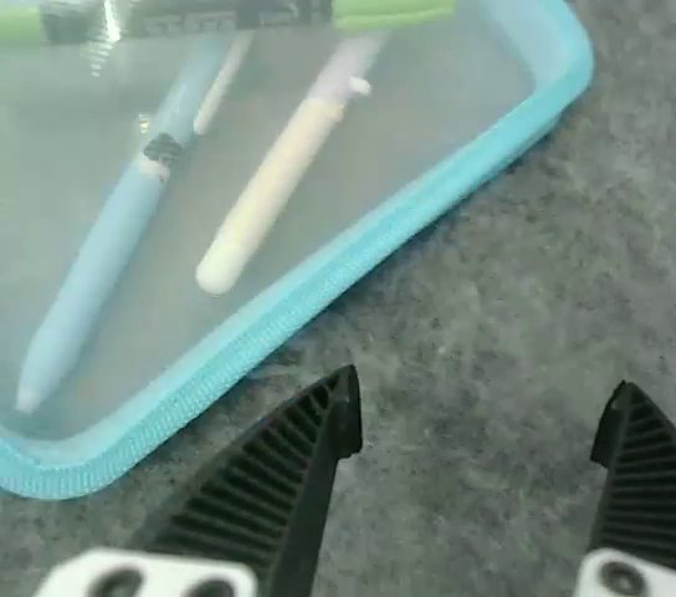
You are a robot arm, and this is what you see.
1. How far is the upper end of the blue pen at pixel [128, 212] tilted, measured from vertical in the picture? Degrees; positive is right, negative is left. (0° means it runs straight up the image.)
28
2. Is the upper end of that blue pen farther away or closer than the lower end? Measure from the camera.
farther away
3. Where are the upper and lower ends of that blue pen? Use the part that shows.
[230, 24] and [21, 411]
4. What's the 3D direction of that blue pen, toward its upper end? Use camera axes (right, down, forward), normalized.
[0.39, -0.91, 0.17]
